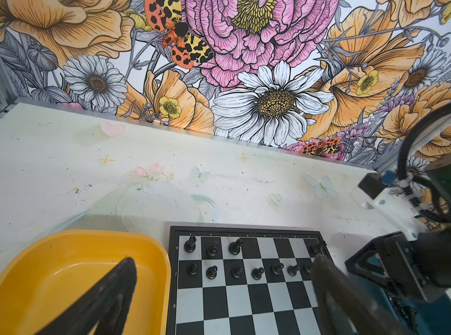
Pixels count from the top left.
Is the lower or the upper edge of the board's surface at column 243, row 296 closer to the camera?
lower
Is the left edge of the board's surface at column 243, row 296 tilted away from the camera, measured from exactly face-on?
no
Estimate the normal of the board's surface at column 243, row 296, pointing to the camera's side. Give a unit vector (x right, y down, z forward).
[0.31, -0.67, -0.68]
